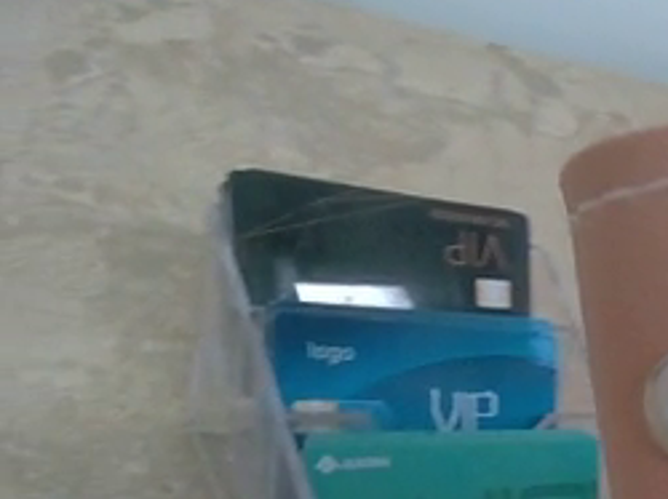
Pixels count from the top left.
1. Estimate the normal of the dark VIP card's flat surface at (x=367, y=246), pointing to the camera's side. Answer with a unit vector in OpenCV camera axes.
[0.37, -0.25, -0.89]
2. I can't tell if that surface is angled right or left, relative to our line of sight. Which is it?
right
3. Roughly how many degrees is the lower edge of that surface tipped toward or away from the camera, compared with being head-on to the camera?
16 degrees toward
